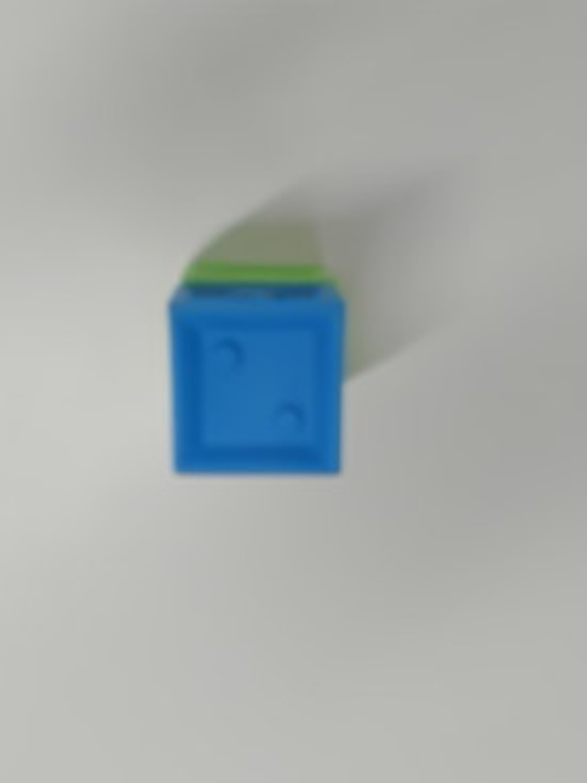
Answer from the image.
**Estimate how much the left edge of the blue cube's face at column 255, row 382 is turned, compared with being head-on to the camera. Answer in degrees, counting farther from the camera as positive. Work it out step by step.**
Normal (right, down, forward): [0.06, 0.19, -0.98]
Result: -2

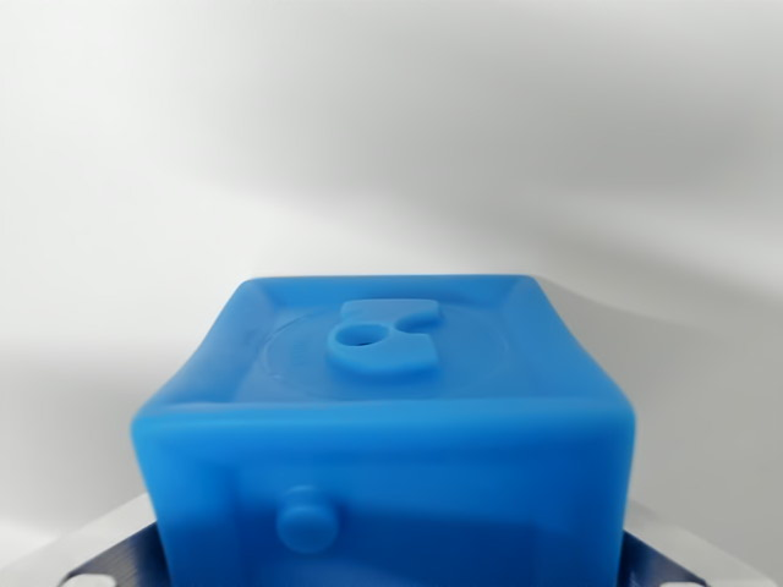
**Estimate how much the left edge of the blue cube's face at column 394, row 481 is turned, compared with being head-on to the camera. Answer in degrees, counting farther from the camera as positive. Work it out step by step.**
Normal (right, down, forward): [0.00, 0.40, -0.92]
Result: 0

